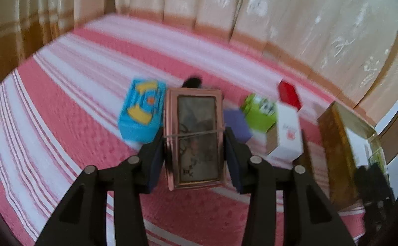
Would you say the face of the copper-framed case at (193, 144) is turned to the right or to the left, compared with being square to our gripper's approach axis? Right.
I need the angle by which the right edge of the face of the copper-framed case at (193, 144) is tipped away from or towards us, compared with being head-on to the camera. 13° away.
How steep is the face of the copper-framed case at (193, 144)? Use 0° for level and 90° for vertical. 30°.
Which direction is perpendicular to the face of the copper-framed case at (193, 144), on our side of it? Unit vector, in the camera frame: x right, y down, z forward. x=0.26, y=-0.08, z=-0.96
